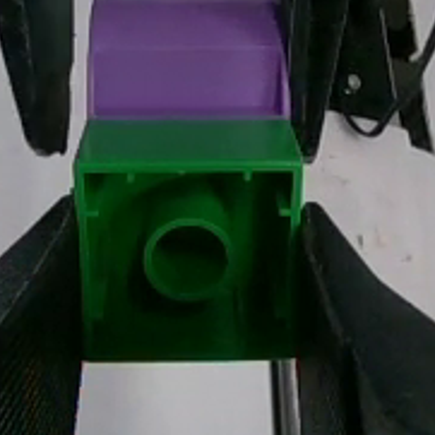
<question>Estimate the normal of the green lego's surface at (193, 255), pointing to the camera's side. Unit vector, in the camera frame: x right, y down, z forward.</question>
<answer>x=0.04, y=0.28, z=-0.96</answer>
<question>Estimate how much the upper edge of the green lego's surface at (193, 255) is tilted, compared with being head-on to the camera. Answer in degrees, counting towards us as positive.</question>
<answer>18</answer>
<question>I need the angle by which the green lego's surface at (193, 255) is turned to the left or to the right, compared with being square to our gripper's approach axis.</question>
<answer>To the right by 5°</answer>
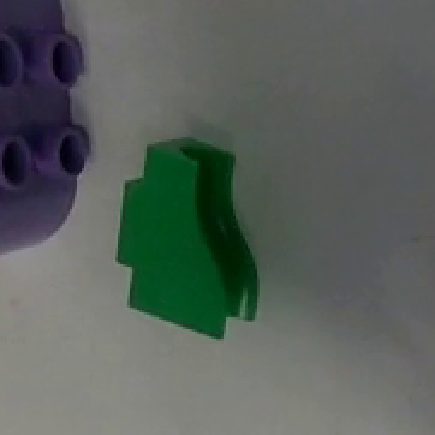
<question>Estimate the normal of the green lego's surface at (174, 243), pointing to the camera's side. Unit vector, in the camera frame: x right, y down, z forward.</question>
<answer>x=-0.36, y=0.16, z=-0.92</answer>
